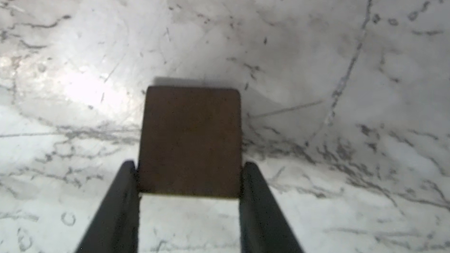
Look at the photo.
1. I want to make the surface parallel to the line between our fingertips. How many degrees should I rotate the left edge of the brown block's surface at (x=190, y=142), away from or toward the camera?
Turn it 3° toward the camera.
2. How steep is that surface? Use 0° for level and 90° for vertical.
41°.
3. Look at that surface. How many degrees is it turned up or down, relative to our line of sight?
5° up.
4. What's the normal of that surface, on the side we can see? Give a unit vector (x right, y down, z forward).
(0.05, -0.12, -0.99)
